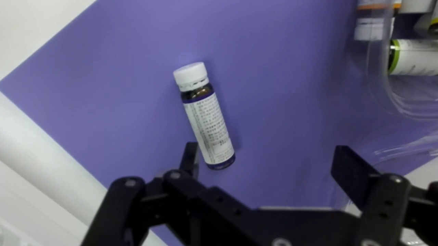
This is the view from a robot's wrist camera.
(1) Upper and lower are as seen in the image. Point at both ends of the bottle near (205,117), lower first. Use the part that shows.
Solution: (222,168) and (188,64)
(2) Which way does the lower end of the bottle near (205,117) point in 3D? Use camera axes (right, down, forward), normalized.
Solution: (0.27, 0.89, 0.37)
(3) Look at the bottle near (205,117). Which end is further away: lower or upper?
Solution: Lower
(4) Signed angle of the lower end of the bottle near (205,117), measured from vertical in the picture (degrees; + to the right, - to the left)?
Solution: 18
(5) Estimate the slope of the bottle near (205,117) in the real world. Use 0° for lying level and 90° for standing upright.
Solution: 0 deg
